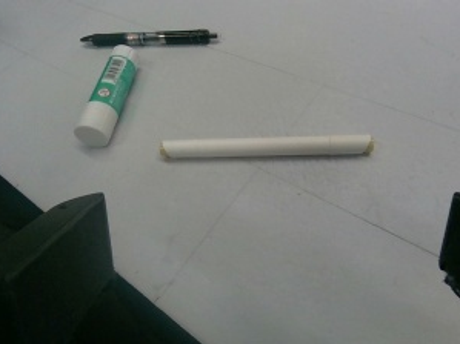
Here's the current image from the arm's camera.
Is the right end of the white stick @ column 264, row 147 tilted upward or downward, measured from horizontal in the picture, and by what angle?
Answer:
up by 2°
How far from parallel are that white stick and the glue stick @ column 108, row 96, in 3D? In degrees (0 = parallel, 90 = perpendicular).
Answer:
89°
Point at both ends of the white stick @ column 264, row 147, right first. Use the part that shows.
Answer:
column 373, row 143 and column 160, row 150
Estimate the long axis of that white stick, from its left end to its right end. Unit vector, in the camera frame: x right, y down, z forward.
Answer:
[0.98, -0.02, -0.21]
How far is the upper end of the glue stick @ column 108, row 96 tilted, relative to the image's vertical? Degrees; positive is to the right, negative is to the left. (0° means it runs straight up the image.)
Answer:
22
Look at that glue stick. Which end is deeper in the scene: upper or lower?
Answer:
upper
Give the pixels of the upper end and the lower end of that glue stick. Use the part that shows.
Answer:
column 128, row 47 and column 88, row 145
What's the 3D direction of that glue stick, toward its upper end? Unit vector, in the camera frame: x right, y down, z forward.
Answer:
[0.11, -0.84, 0.53]
